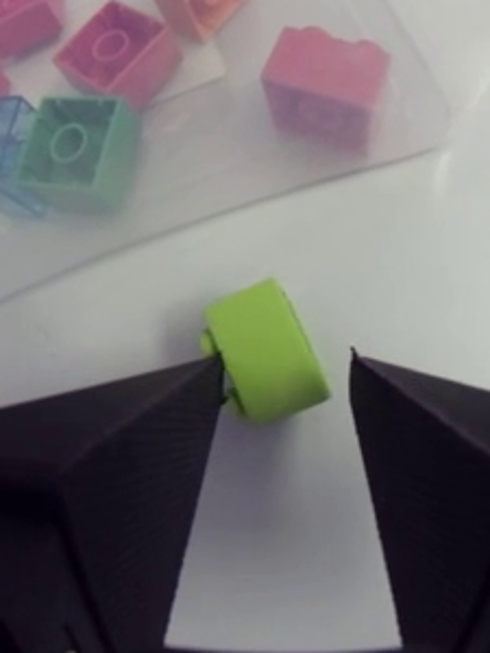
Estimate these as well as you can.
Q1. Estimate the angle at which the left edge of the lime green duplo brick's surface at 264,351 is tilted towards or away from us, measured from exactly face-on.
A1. 6° away from us

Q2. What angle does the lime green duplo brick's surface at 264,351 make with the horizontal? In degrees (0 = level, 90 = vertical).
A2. 5°

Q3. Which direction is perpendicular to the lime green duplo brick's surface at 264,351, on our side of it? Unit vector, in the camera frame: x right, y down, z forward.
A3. x=-0.15, y=-0.01, z=-0.99

